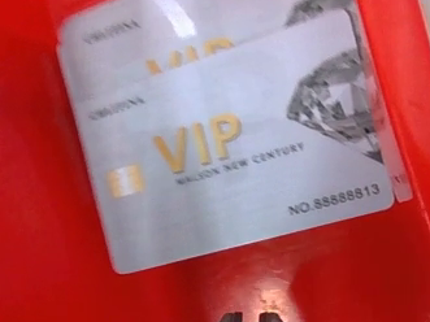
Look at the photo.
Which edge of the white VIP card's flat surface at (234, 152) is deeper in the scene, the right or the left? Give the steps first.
Normal (right, down, forward): [-0.37, 0.01, -0.93]
Result: Left.

